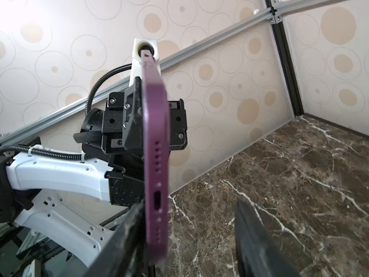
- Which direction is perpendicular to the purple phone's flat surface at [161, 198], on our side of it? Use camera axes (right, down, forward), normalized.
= (0.03, 0.45, -0.89)
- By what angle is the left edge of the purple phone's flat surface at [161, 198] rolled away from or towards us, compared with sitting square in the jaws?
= 3 degrees towards us
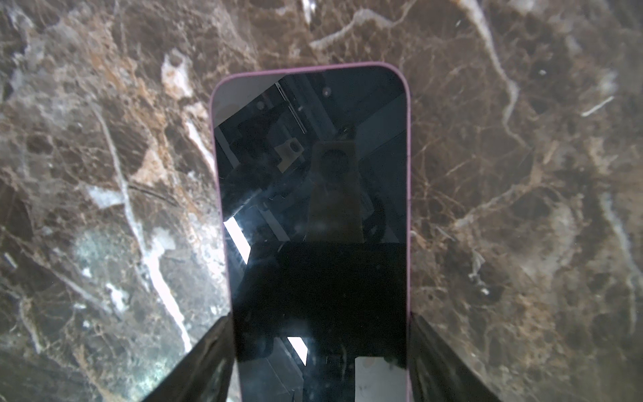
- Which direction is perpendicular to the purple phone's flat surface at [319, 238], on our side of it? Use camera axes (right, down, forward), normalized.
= (-0.02, 0.11, -0.99)
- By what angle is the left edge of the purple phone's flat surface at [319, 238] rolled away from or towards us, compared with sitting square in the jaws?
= 2 degrees away from us
